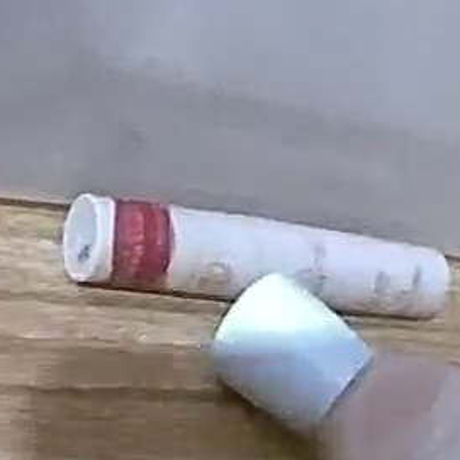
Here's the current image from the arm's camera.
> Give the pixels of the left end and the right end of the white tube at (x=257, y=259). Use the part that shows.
(x=64, y=235) and (x=449, y=285)
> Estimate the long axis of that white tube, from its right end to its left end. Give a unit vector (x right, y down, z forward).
(-0.84, -0.11, -0.54)
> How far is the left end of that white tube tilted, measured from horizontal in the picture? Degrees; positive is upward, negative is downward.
7
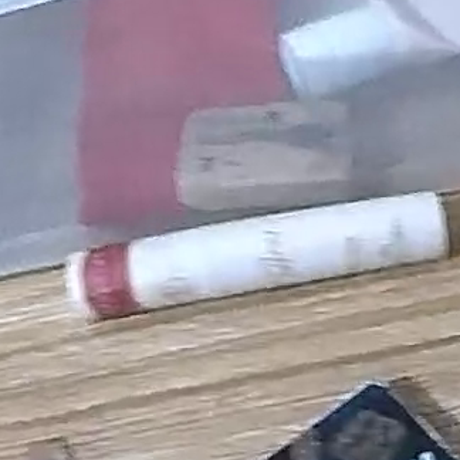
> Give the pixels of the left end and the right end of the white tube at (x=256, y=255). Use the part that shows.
(x=67, y=292) and (x=447, y=222)
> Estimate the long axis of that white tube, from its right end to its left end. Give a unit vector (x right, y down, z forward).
(-0.98, 0.17, 0.10)
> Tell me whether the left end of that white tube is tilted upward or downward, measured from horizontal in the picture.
downward
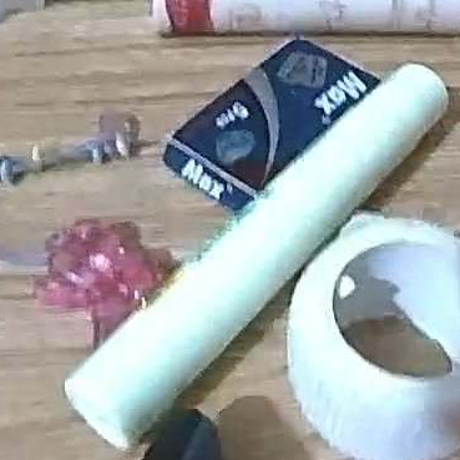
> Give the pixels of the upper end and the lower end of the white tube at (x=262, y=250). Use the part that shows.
(x=436, y=75) and (x=93, y=429)
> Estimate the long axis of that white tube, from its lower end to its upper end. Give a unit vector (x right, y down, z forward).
(0.64, -0.61, 0.47)
